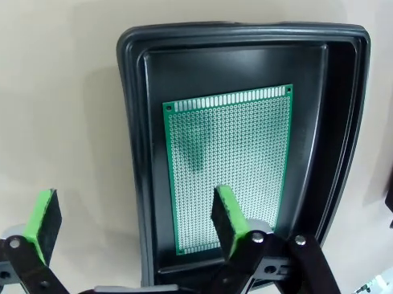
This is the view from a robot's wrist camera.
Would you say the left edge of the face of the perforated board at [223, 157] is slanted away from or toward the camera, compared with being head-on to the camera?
toward
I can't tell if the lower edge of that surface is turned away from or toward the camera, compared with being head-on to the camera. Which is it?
away
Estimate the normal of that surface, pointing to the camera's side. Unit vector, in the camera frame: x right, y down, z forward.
x=0.25, y=0.46, z=-0.85
